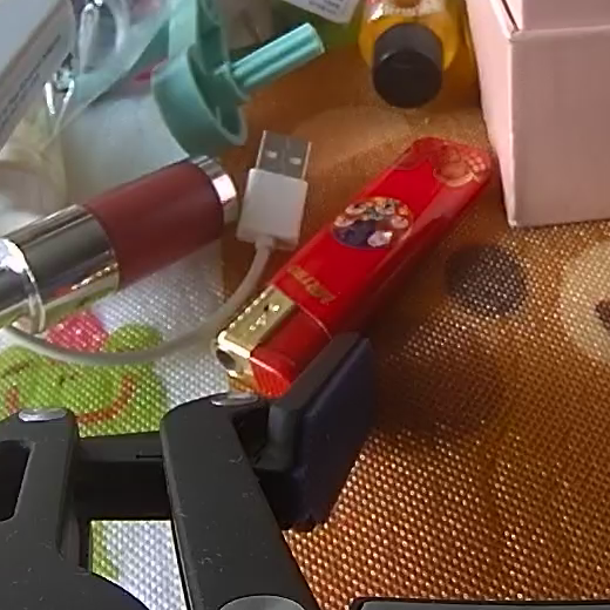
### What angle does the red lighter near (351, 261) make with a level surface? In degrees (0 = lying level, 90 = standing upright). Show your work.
Ends: left (229, 380); right (475, 141)
Axis, right to left (right, down, forward): [-0.62, 0.60, -0.50]
Up: [-0.14, -0.70, -0.70]
Result: 1°

